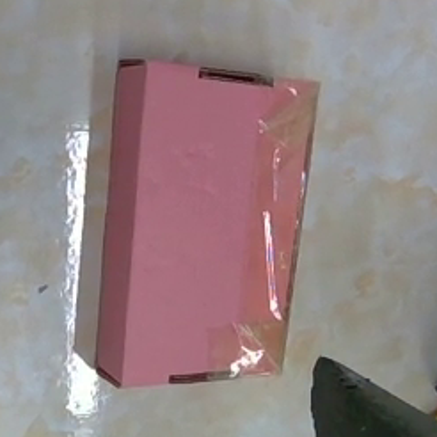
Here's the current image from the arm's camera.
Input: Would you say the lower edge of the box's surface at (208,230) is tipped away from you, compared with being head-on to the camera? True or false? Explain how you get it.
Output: Normal (right, down, forward): x=0.53, y=0.14, z=-0.84
Result: true
